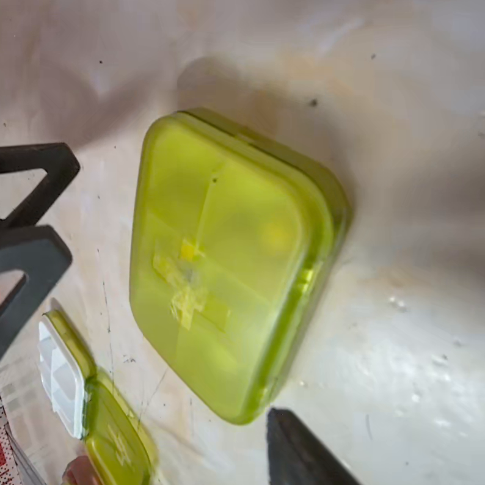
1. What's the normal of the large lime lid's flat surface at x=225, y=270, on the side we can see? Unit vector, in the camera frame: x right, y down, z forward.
(-0.61, 0.32, -0.73)
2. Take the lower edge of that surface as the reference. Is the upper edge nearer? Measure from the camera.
yes
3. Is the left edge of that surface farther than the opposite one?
yes
